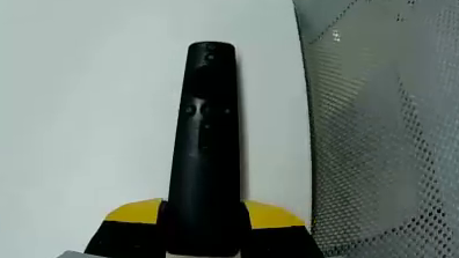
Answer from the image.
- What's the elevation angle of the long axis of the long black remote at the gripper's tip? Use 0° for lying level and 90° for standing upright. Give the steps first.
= Ends: upper [209, 42]; lower [204, 256]
Axis, lower to upper (right, down, forward): x=-0.04, y=-0.86, z=0.50
Up: x=0.10, y=-0.47, z=-0.88
Result: 2 degrees
